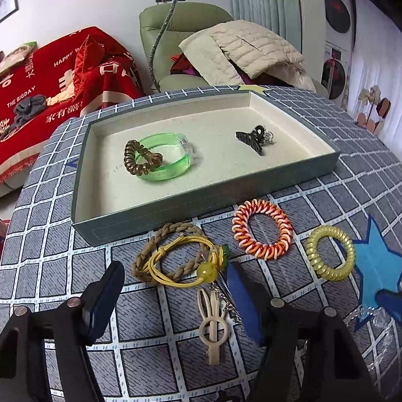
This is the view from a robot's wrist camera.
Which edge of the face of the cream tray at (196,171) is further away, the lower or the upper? Upper.
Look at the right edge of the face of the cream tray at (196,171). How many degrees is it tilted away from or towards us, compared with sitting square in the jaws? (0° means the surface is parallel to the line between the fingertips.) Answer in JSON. {"direction": "towards", "degrees": 7}
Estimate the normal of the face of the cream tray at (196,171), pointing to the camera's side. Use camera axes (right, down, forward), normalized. x=-0.01, y=-0.66, z=-0.75
